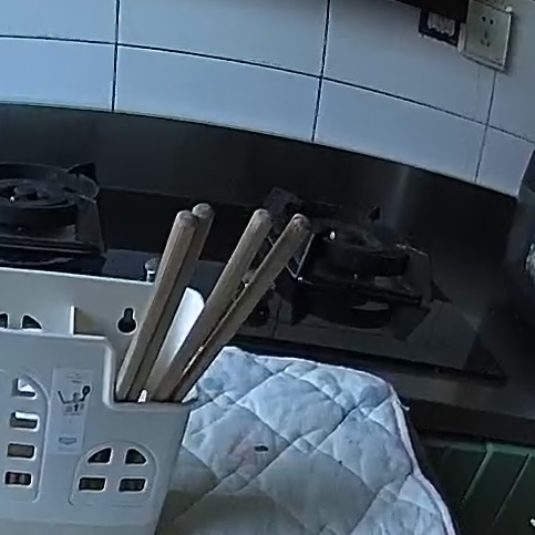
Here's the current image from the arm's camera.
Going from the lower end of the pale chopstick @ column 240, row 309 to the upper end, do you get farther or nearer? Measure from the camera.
Nearer.
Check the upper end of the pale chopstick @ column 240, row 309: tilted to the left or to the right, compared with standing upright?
Right.
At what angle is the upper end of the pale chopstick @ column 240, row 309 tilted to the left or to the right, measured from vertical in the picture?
Right by 36°.
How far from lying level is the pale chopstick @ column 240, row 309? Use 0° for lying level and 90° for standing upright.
61°.
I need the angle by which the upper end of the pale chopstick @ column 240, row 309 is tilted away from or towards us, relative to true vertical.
Towards by 24°.
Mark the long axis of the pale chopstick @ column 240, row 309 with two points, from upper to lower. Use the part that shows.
column 305, row 217 and column 172, row 399
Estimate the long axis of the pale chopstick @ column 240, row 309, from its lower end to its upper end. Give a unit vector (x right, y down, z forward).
(0.45, -0.59, -0.67)
